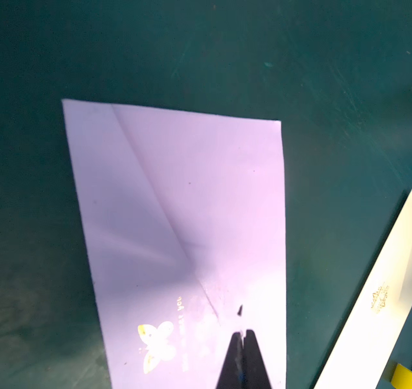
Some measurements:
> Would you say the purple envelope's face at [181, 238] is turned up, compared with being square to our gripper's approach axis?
Yep.
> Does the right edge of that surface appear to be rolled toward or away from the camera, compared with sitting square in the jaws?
Away from the camera.
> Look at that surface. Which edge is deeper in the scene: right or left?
The right edge.
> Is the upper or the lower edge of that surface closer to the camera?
The upper edge.
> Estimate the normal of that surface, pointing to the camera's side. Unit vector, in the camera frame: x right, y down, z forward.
(0.33, 0.08, -0.94)
